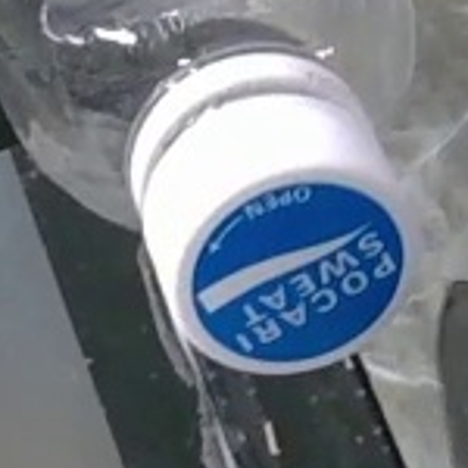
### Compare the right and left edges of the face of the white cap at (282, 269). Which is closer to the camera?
Left.

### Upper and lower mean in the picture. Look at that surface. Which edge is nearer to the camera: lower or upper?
Upper.

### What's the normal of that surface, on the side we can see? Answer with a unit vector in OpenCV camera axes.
(0.17, 0.51, -0.84)

